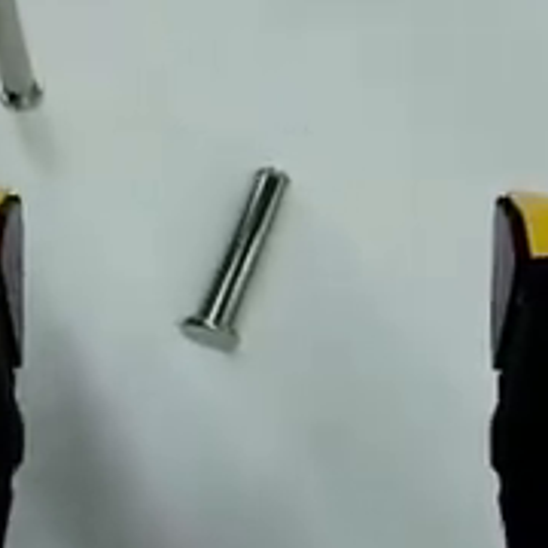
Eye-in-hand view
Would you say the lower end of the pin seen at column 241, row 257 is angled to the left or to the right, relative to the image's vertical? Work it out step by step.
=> Ends: lower column 205, row 344; upper column 274, row 168
Result: Left.
